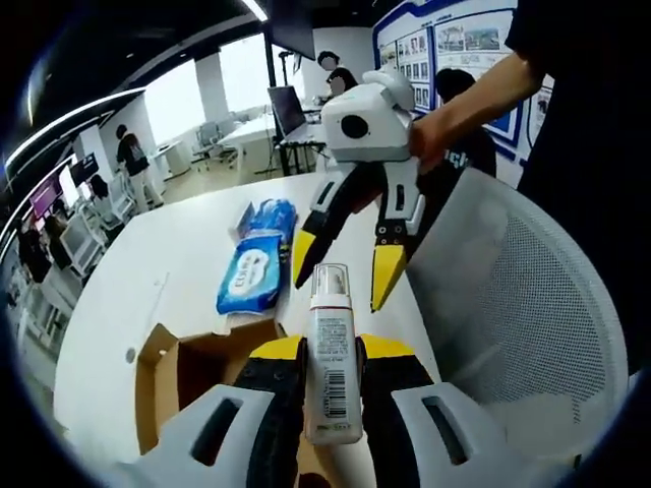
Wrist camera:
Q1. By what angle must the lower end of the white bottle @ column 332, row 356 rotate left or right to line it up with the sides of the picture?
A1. Turn it left by 2 degrees.

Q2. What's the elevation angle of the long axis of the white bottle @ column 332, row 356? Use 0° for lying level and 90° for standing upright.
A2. 3 degrees.

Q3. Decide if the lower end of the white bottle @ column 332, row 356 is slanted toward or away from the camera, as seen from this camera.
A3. Toward.

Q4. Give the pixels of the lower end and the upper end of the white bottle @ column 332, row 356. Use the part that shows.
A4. column 335, row 444 and column 329, row 264

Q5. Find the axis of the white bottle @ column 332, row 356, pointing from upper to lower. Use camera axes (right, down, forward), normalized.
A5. (0.01, 0.62, -0.78)

